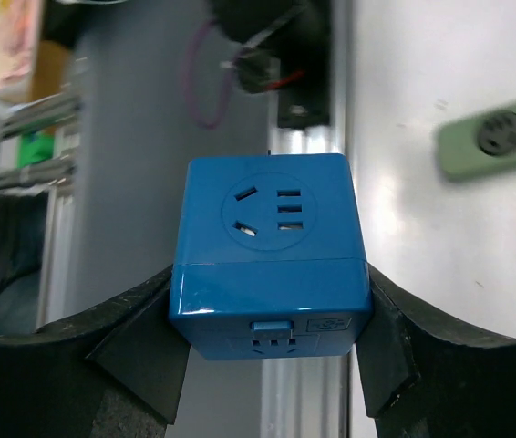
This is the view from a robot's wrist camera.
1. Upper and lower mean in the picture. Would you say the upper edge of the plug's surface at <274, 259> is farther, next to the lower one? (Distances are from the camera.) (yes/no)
yes
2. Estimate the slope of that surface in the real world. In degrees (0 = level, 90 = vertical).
37 deg
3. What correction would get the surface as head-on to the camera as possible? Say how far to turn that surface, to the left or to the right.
turn it 3 deg right
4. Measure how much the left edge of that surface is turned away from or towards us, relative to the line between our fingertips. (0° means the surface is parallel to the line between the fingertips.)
0 deg
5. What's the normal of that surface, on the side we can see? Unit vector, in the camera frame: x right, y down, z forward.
(-0.08, -0.53, -0.84)
